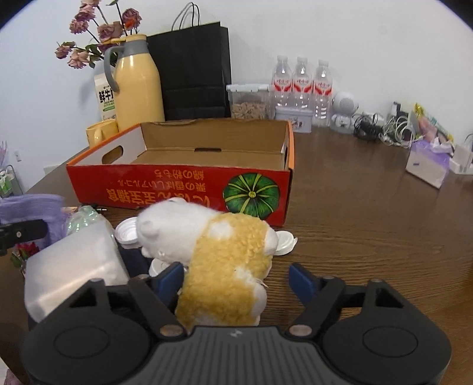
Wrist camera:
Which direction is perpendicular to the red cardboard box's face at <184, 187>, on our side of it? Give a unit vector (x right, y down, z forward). x=-0.19, y=0.55, z=-0.82
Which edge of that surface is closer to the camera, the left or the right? the right edge
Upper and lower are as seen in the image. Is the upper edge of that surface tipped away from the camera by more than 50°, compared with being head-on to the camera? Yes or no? no
